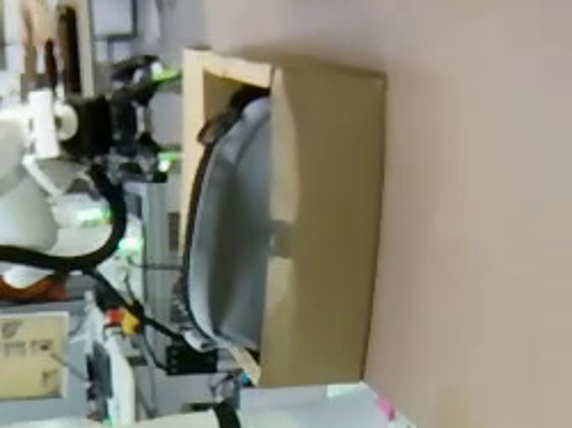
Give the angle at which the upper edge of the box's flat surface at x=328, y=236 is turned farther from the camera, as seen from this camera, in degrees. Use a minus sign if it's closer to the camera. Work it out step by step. Normal (right, down, forward): [0.31, 0.21, -0.93]
Result: -15
